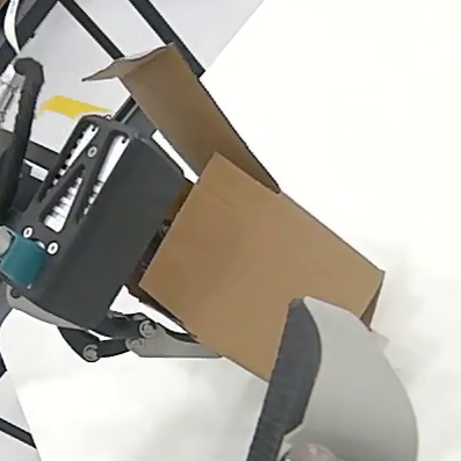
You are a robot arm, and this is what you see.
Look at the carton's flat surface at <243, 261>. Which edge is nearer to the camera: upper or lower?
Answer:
upper
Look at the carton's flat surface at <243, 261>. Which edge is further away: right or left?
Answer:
right
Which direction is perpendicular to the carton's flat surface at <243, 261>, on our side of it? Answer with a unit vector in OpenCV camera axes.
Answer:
x=0.44, y=0.10, z=-0.89
